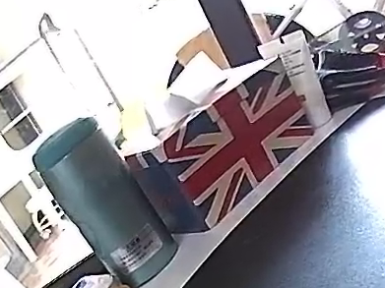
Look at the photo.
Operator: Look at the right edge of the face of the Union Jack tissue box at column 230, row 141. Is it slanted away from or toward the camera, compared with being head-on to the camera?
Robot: away
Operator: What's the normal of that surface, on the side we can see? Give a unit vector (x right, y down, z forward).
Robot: (0.54, -0.10, -0.84)
